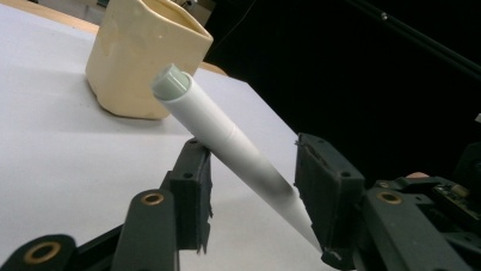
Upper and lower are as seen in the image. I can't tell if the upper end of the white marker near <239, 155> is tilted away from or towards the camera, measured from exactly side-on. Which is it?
towards
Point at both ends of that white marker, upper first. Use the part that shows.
<159, 73> and <323, 241>
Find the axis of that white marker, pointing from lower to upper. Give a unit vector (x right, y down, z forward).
(-0.61, -0.66, -0.43)
